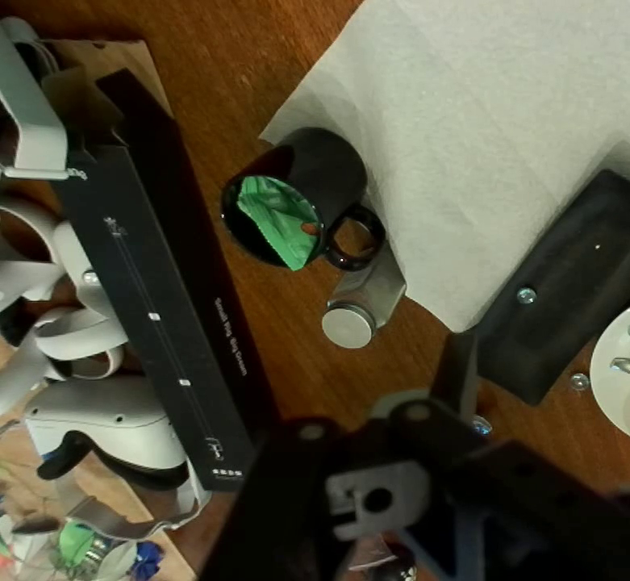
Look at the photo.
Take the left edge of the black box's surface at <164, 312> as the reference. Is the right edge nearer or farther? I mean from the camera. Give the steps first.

Normal (right, down, forward): [-0.36, 0.56, -0.75]
Result: nearer

